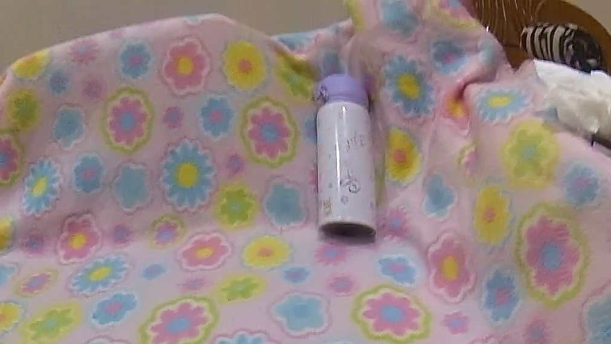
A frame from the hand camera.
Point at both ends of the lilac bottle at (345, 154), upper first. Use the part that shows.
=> (341, 74) and (346, 235)
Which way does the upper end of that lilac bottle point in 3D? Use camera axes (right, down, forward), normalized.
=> x=0.04, y=-0.91, z=0.41
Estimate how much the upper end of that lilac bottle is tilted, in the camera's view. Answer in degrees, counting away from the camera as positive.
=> 28
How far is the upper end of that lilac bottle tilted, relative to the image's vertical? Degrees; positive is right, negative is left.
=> -2
